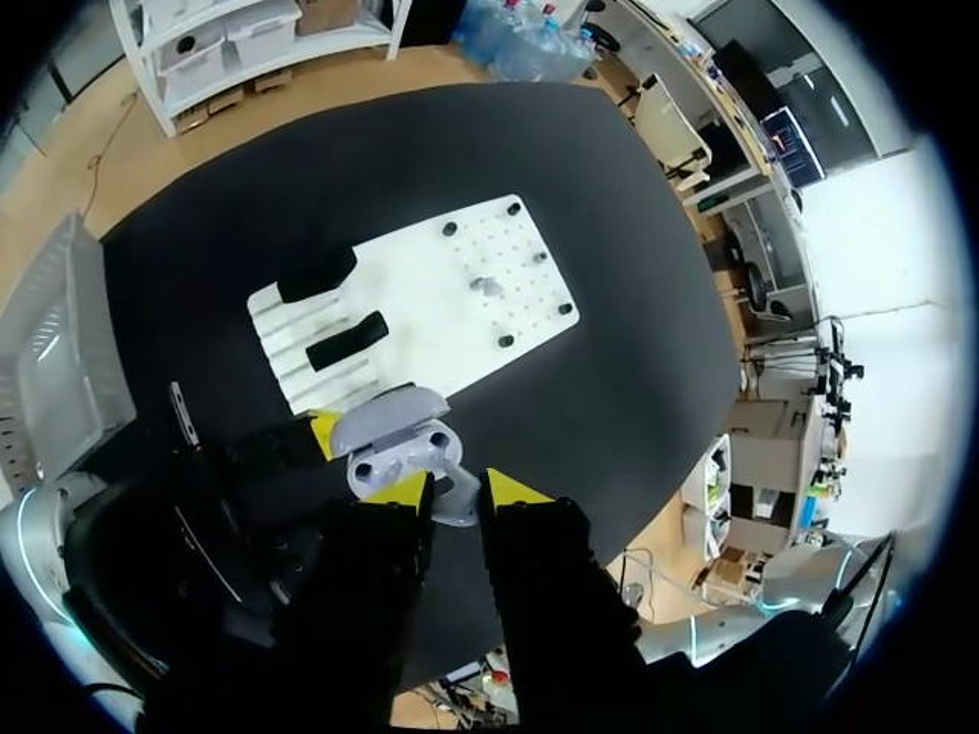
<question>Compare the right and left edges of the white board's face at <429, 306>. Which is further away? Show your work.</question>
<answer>Normal (right, down, forward): x=0.39, y=-0.04, z=-0.92
Result: Right.</answer>
